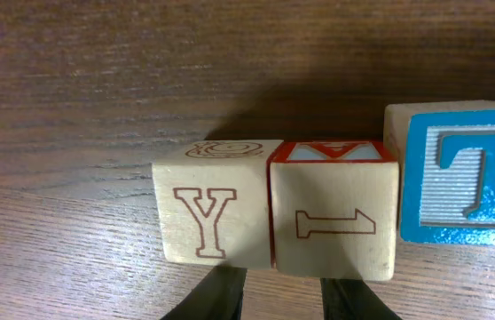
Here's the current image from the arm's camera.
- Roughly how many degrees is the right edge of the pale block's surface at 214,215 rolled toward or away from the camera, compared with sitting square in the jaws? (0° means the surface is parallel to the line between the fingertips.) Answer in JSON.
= {"direction": "toward", "degrees": 9}
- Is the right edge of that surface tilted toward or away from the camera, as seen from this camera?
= toward
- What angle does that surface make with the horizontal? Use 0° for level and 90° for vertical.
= 1°
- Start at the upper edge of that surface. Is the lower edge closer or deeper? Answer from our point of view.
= deeper
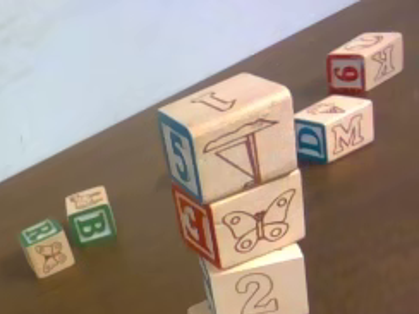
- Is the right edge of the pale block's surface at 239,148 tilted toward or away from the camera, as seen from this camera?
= away
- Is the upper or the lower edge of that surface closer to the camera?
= the upper edge
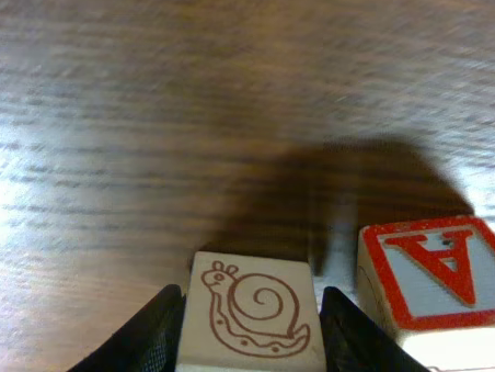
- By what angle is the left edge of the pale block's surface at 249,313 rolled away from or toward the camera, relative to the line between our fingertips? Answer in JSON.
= {"direction": "toward", "degrees": 6}
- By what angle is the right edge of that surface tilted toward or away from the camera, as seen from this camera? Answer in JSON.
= {"direction": "away", "degrees": 8}
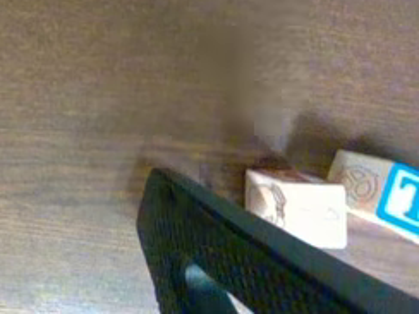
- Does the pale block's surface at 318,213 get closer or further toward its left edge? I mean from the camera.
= closer
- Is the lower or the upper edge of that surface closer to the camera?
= the upper edge
